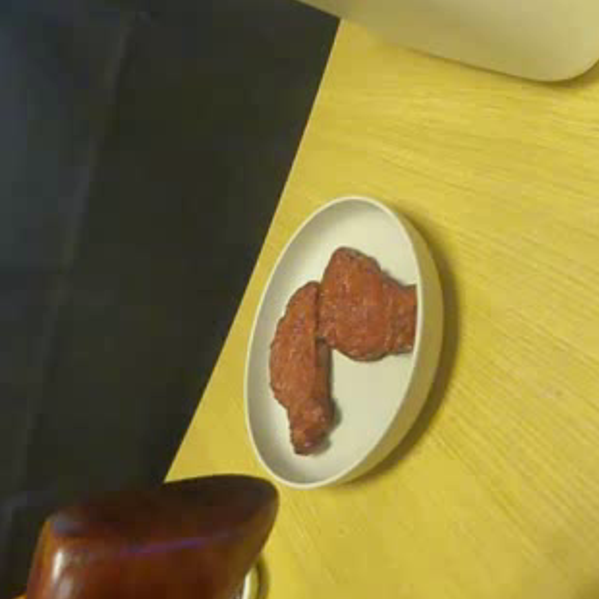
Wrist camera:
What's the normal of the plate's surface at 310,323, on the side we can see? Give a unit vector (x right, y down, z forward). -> x=-0.83, y=-0.21, z=-0.52
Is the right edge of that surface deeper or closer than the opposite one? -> Closer.
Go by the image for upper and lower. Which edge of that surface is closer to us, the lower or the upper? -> Lower.
